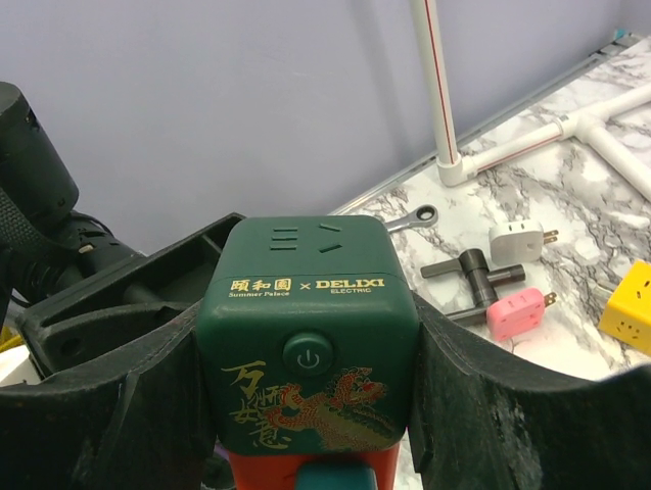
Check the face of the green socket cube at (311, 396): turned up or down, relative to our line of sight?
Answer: down
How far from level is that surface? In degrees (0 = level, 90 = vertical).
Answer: 65 degrees
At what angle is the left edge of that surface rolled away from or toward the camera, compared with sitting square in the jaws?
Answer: toward the camera by 2 degrees
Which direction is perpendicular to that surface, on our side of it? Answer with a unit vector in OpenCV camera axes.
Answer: (0.03, 0.41, -0.91)
